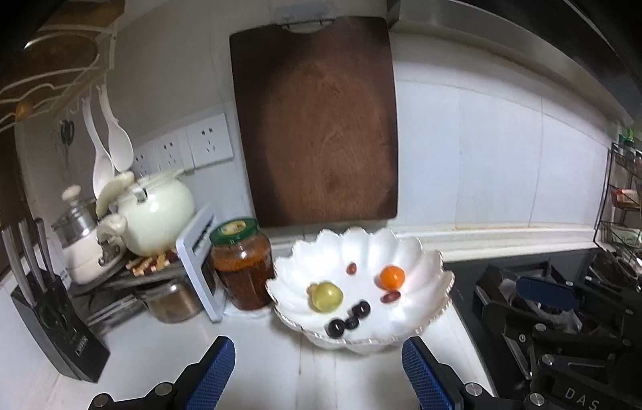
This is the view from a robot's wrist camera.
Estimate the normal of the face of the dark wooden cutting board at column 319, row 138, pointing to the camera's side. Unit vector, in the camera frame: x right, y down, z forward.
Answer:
x=-0.02, y=0.33, z=-0.94
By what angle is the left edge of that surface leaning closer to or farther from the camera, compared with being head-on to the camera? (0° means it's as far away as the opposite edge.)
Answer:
farther from the camera by 1°
